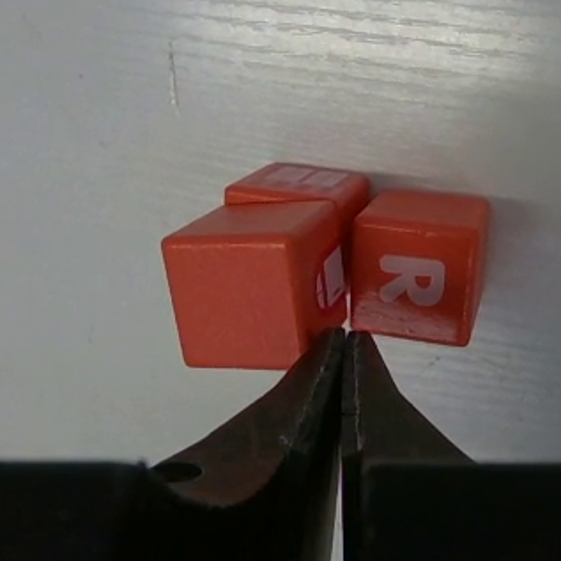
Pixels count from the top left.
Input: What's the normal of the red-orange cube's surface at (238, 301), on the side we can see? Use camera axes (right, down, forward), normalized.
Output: x=-0.36, y=0.32, z=-0.88
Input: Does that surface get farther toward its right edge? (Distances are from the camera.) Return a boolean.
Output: False
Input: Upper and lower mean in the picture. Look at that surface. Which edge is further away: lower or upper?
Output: The lower edge
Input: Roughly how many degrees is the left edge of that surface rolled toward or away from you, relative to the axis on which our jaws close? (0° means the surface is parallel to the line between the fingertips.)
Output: 14 degrees away from me
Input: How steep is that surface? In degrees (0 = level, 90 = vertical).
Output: 2 degrees
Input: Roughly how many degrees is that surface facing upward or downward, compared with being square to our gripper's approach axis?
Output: 33 degrees upward
